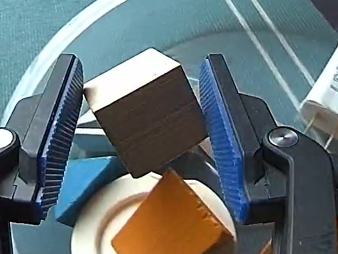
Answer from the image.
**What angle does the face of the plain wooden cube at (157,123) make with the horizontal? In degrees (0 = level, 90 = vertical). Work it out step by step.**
Normal (right, down, forward): [0.34, 0.44, -0.83]
Up: [-0.11, -0.37, -0.92]
Result: 56 degrees.

